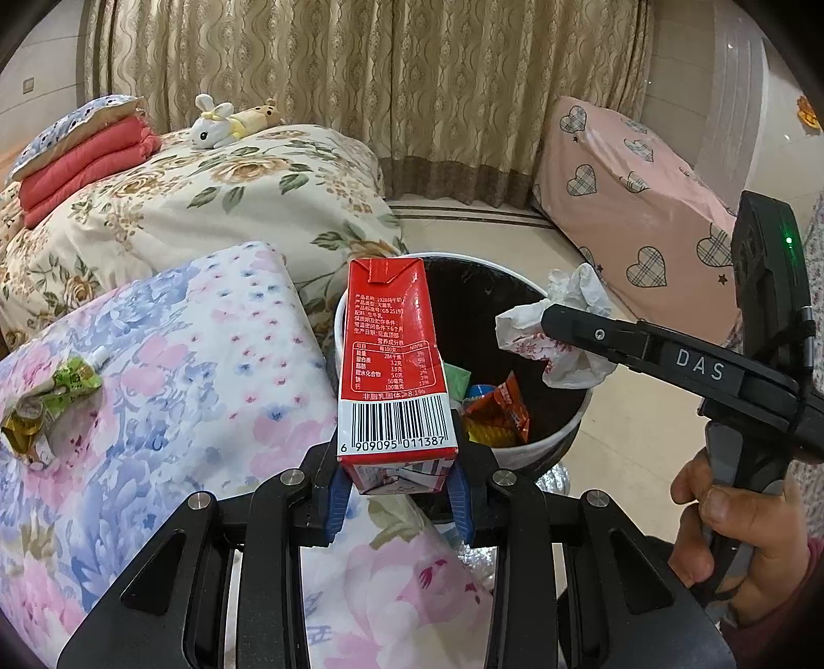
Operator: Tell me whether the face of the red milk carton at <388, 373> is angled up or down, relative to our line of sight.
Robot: Up.
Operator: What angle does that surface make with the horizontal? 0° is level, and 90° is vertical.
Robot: 7°.
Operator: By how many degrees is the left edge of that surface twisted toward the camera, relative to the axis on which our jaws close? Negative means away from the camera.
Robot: -1
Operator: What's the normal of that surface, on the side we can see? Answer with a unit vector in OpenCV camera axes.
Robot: [0.04, -0.62, -0.78]
